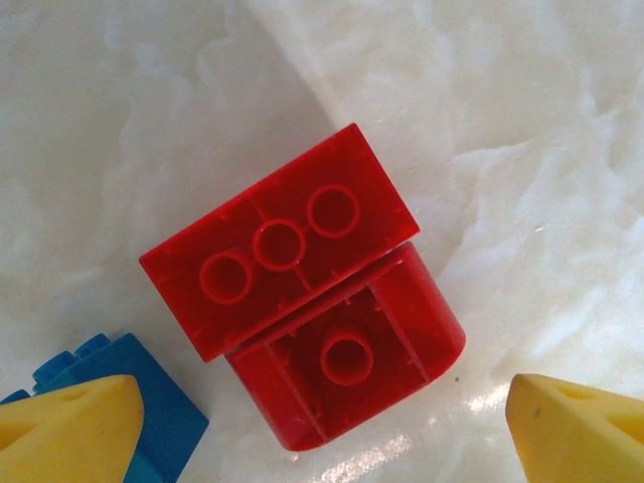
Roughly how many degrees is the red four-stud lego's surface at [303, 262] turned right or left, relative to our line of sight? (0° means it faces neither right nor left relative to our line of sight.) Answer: Left by 4°
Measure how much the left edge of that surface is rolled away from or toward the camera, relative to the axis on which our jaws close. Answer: Away from the camera by 1°
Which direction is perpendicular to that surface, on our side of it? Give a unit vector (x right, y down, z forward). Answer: (-0.02, 0.07, -1.00)
